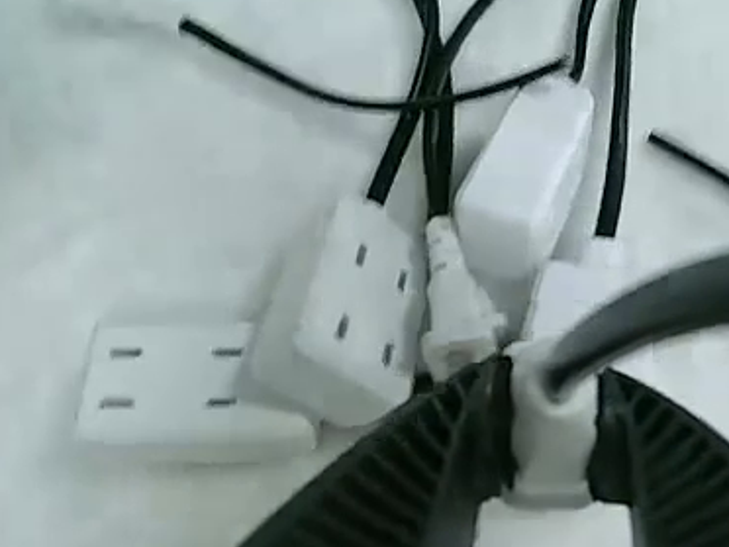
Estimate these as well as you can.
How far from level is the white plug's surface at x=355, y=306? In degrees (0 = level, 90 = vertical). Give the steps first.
Normal (right, down, forward): x=0.49, y=-0.47, z=-0.74
Up: x=-0.25, y=-0.48, z=-0.84
Result: 44°
